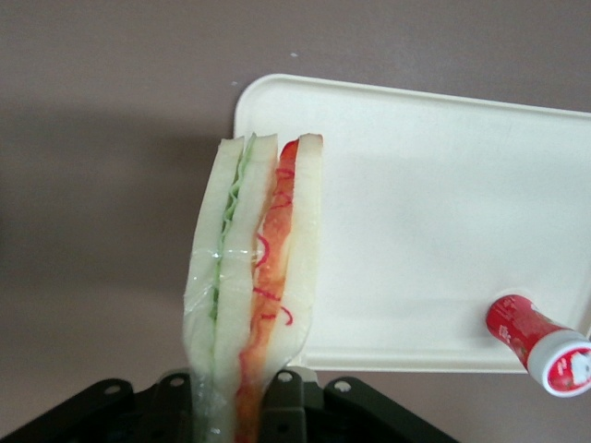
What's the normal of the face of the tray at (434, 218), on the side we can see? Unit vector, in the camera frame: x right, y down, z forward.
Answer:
x=0.09, y=0.30, z=-0.95
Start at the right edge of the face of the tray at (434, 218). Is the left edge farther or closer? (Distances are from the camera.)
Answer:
closer
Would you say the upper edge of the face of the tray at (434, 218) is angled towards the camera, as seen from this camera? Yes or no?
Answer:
yes
